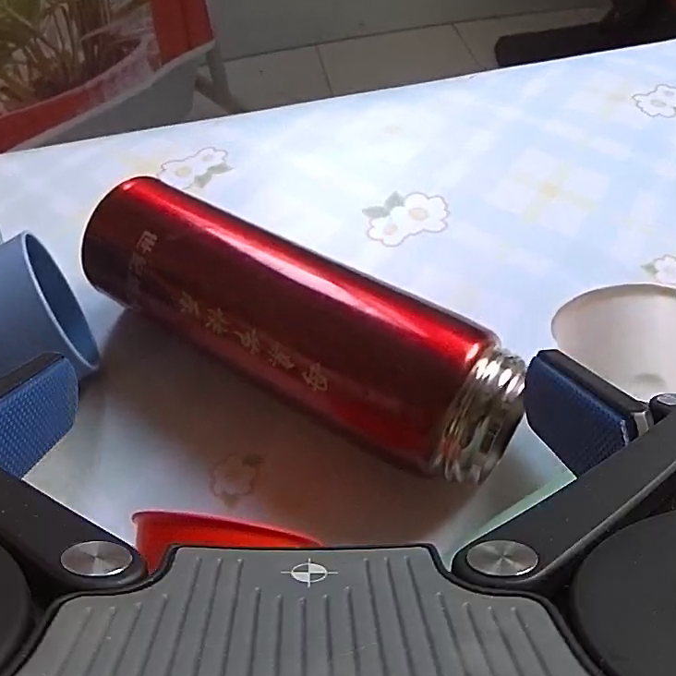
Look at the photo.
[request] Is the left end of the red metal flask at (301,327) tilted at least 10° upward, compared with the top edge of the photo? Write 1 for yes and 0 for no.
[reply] 1
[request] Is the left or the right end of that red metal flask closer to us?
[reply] Right.
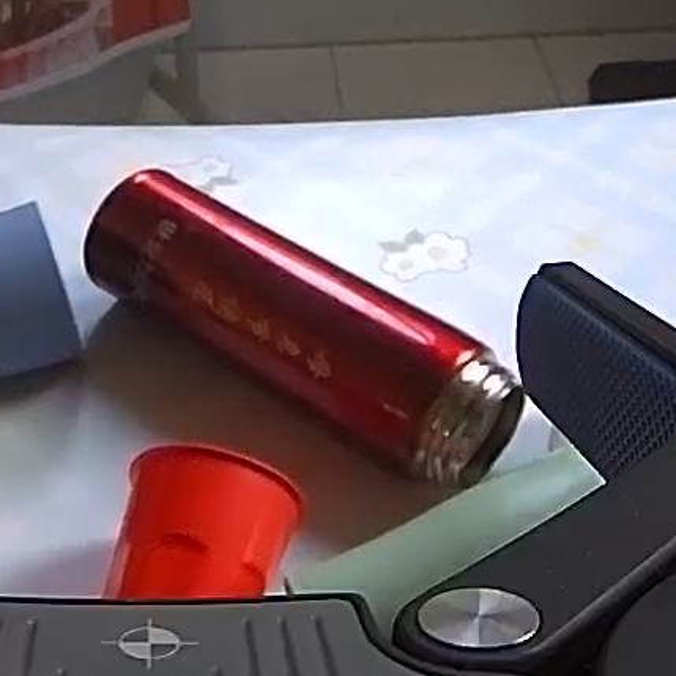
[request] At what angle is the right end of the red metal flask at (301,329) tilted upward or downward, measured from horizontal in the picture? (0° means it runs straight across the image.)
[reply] Down by 31°.
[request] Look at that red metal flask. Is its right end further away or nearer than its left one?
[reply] Nearer.
